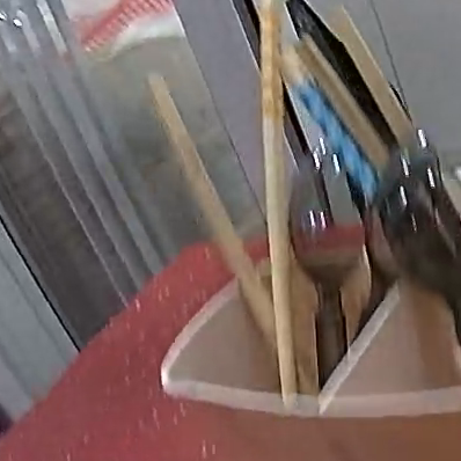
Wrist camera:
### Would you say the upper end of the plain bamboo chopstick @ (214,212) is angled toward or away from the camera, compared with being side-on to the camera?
away

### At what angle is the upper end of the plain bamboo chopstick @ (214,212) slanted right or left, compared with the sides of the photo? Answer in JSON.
{"direction": "left", "degrees": 25}

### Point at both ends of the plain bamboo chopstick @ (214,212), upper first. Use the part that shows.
(151,75) and (281,351)

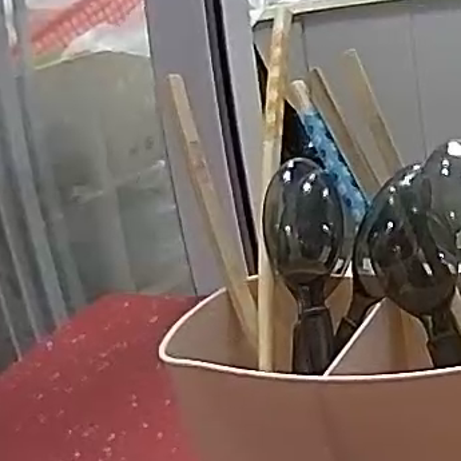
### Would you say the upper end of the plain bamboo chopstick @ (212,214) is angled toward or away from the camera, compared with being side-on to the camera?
away

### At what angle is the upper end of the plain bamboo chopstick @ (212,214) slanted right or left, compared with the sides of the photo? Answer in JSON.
{"direction": "left", "degrees": 18}

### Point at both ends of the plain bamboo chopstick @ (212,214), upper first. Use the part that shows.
(171,75) and (260,353)

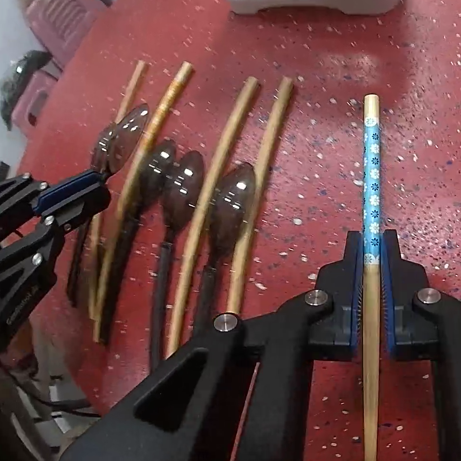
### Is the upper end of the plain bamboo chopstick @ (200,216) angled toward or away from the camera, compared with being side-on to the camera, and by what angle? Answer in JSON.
{"direction": "away", "degrees": 3}

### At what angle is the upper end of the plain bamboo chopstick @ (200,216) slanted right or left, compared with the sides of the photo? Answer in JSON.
{"direction": "right", "degrees": 16}

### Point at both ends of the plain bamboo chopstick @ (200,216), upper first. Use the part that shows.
(254,78) and (172,359)

